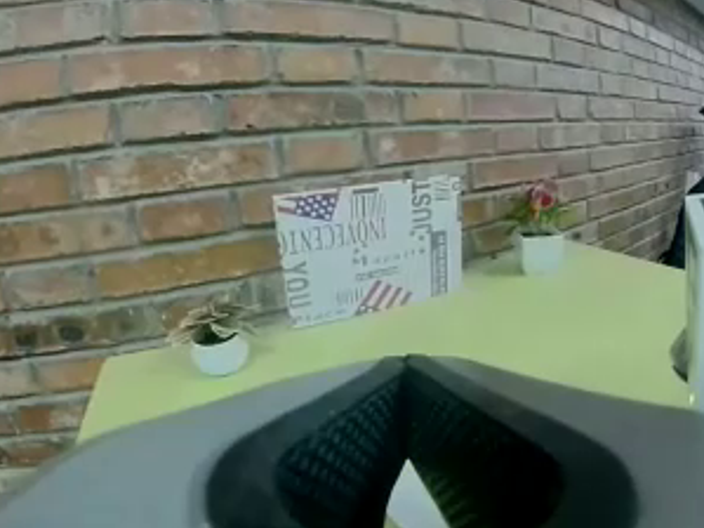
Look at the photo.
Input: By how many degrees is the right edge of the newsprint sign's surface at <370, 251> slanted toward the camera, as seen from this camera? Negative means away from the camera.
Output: -21
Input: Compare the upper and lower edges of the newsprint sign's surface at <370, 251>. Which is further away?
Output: the lower edge
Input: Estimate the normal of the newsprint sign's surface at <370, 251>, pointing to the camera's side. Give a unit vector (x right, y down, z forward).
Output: [0.29, 0.31, -0.90]
